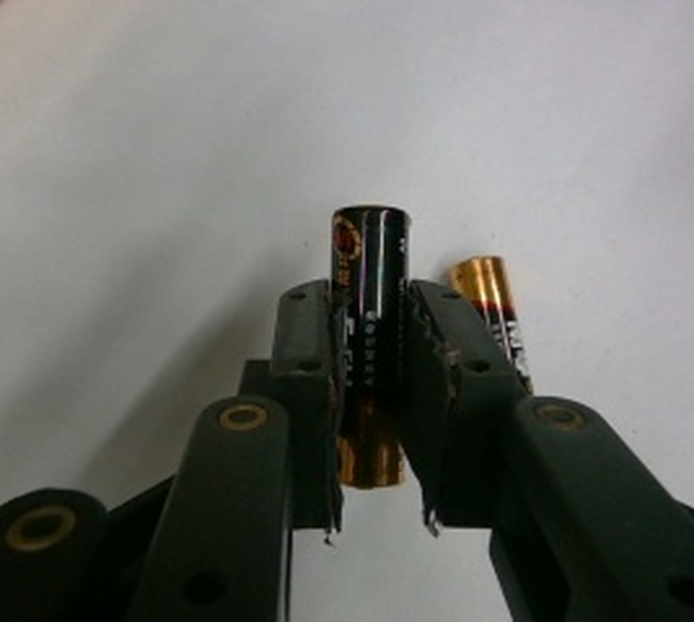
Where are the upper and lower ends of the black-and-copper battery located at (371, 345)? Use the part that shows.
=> (373, 205) and (370, 488)
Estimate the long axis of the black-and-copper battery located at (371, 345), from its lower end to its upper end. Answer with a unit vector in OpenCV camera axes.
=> x=0.01, y=-1.00, z=0.00
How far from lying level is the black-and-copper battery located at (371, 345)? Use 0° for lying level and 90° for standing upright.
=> 13°
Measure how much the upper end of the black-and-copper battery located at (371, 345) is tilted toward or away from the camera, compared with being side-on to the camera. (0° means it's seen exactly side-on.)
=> 3° toward
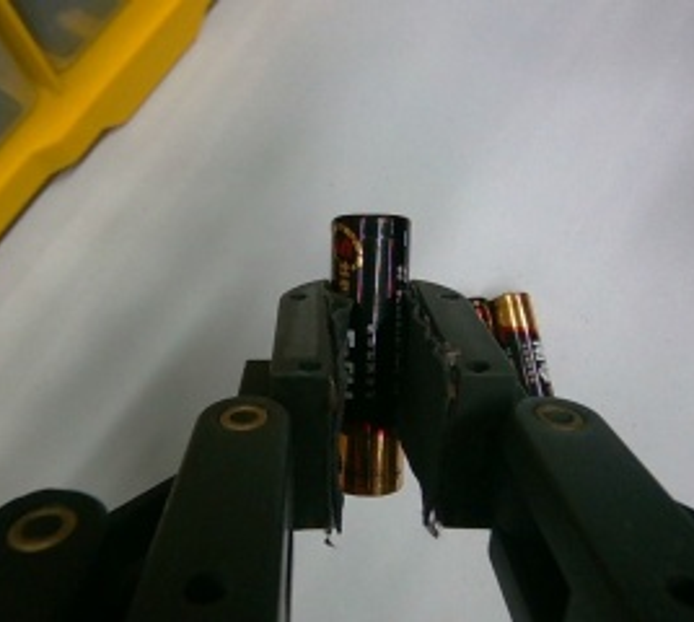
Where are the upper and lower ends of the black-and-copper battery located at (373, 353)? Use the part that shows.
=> (378, 216) and (368, 494)
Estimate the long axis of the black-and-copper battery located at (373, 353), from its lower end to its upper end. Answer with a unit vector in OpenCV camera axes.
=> x=0.03, y=-0.99, z=-0.15
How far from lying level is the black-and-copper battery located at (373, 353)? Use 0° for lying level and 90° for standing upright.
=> 23°
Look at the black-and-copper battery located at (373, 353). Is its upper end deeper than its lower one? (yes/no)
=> no
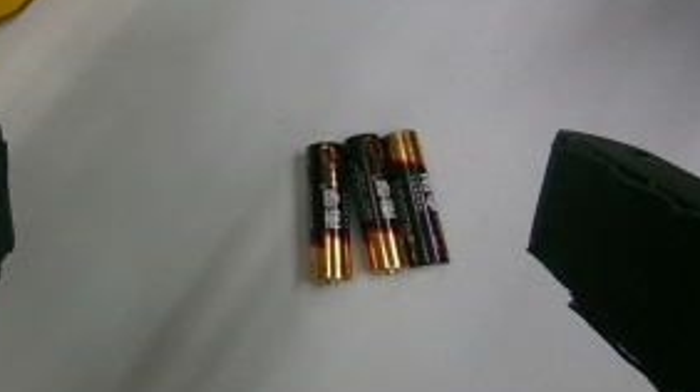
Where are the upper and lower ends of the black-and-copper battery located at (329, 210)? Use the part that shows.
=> (326, 142) and (332, 281)
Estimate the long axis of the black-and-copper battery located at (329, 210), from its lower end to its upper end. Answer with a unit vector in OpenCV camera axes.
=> x=-0.04, y=-0.98, z=0.18
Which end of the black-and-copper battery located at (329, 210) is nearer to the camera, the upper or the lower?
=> lower
